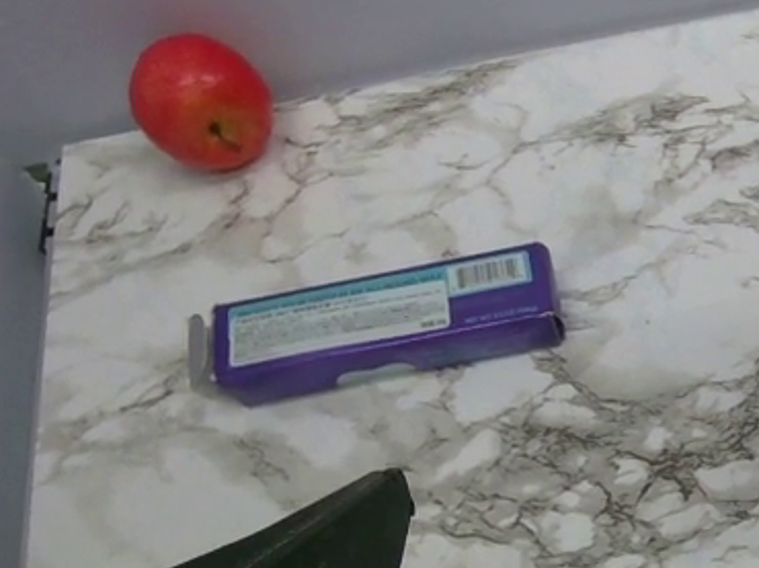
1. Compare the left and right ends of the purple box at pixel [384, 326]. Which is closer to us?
the right end
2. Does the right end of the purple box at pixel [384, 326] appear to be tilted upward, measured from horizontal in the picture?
yes
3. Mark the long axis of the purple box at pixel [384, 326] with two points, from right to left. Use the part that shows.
[557, 291] and [188, 365]
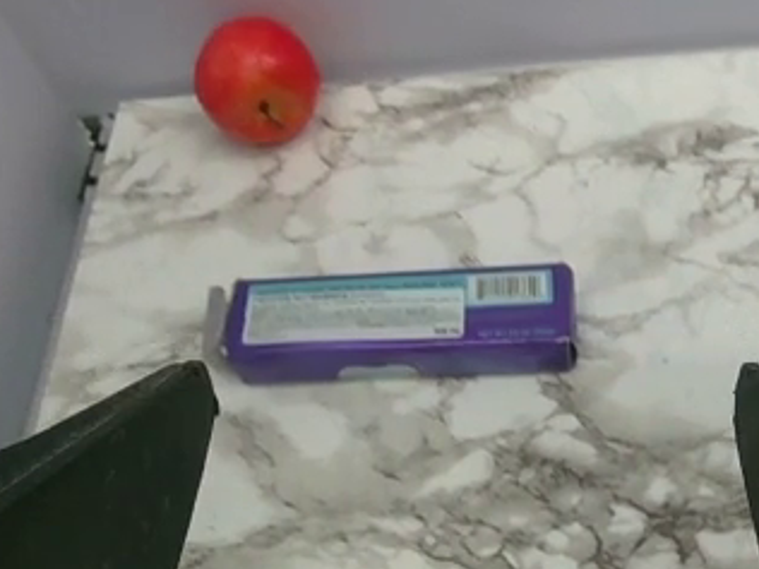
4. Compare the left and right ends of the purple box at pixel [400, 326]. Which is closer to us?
the right end
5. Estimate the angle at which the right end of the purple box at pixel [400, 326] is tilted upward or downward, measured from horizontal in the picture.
4° upward
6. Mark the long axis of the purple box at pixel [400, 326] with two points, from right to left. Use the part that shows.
[575, 313] and [219, 338]
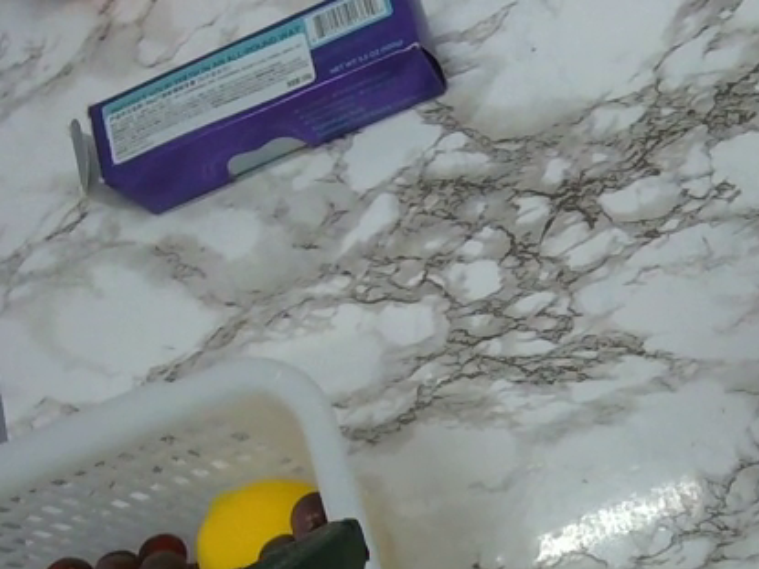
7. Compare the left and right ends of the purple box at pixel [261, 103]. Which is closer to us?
the right end
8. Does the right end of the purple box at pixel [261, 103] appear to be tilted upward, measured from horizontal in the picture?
yes
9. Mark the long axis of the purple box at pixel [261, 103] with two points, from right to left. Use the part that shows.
[429, 33] and [78, 178]
